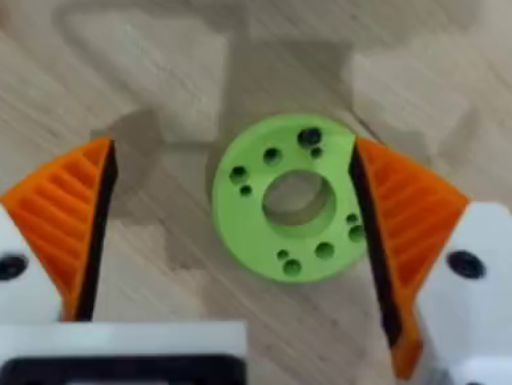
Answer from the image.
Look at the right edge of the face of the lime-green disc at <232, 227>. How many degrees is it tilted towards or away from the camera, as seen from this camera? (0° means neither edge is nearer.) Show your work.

Normal (right, down, forward): [0.04, 0.29, -0.95]
Result: 0°

